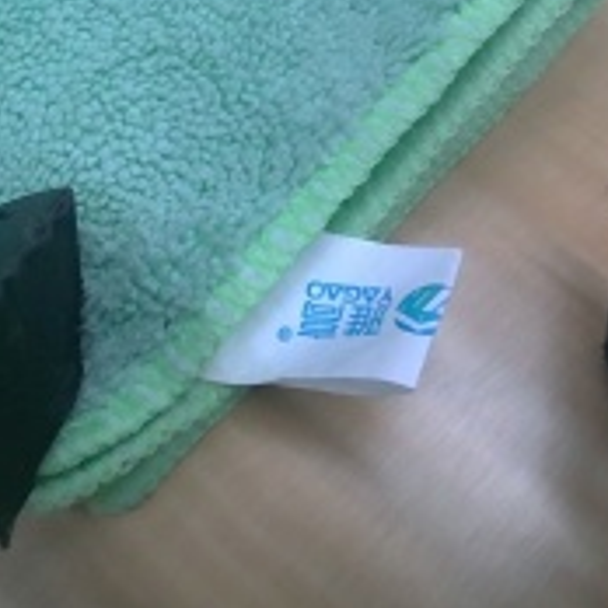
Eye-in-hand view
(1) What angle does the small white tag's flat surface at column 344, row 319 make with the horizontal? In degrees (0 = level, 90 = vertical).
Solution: 11°.
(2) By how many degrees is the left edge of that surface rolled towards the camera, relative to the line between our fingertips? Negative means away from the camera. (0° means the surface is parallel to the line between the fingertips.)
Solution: -1
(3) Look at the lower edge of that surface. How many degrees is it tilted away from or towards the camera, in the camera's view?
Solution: 6° towards the camera.
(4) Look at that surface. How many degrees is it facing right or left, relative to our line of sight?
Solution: 4° right.
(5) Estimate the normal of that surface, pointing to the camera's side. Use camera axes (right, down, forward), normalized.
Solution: x=0.02, y=-0.13, z=-0.99
